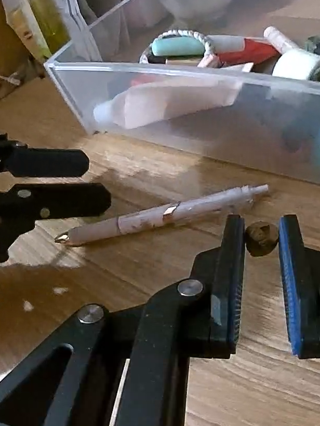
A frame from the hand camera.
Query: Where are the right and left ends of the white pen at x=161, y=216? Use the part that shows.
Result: x=268, y=187 and x=55, y=240
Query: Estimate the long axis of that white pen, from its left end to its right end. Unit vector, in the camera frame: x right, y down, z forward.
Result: x=0.92, y=-0.24, z=-0.29
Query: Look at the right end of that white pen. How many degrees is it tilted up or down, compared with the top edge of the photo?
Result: 14 degrees up
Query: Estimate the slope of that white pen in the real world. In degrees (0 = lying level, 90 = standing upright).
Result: 1 degree
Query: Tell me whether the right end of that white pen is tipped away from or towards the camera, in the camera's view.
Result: towards the camera
